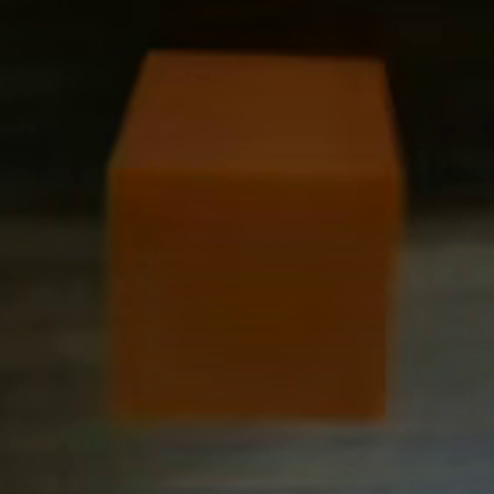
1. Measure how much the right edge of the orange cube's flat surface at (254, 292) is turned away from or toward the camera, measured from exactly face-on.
3° toward
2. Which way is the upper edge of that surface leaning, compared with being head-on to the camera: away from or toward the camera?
toward
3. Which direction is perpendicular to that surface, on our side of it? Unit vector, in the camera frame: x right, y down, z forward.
x=-0.06, y=0.48, z=-0.88
